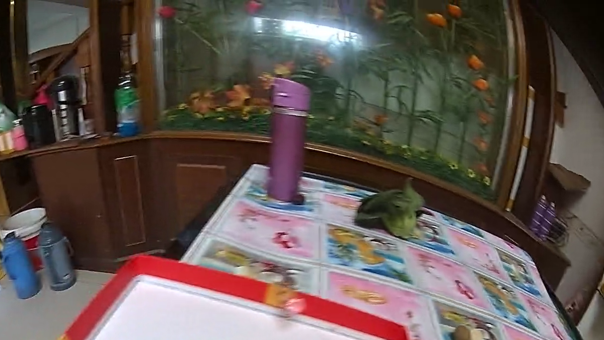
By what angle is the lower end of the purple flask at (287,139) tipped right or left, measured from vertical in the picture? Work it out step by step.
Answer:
Ends: lower (281,201); upper (291,79)
Result: Left by 4 degrees.
